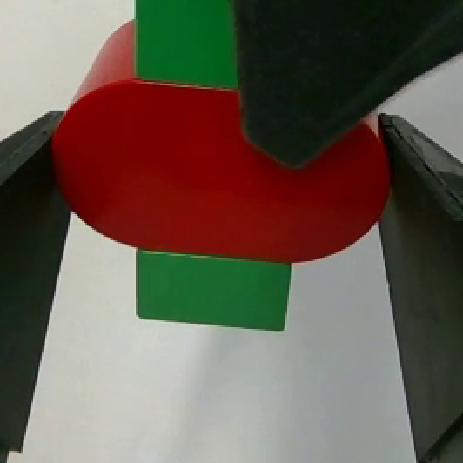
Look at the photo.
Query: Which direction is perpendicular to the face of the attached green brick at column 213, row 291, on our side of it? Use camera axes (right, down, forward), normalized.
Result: [-0.06, 0.63, -0.78]
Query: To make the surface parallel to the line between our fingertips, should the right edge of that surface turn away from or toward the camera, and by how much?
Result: Turn it away from the camera by 2 degrees
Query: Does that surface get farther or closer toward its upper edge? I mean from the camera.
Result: Closer
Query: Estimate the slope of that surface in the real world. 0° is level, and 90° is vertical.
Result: 30 degrees
